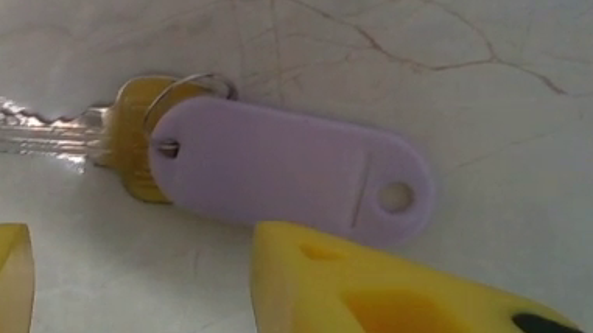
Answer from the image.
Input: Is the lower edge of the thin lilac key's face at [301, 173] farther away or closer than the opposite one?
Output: Farther away.
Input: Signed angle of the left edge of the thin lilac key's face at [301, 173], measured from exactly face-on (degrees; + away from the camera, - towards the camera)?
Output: -4
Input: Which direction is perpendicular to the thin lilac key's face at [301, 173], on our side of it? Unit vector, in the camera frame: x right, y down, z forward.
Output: (0.06, 0.31, -0.95)
